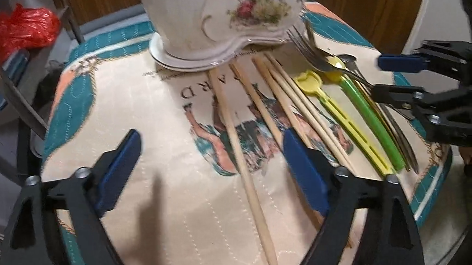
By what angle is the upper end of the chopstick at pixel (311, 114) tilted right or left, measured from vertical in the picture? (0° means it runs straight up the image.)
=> 37 degrees left
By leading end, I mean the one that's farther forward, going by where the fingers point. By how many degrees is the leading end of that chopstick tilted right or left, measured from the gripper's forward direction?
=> 20 degrees left
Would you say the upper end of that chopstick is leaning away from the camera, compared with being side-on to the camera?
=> Yes
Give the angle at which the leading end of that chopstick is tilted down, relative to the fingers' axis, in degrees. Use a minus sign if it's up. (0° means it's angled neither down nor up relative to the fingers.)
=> -26
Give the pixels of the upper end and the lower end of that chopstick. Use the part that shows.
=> (263, 56) and (354, 176)
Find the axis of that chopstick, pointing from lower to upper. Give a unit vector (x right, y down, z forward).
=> x=-0.39, y=-0.79, z=0.47
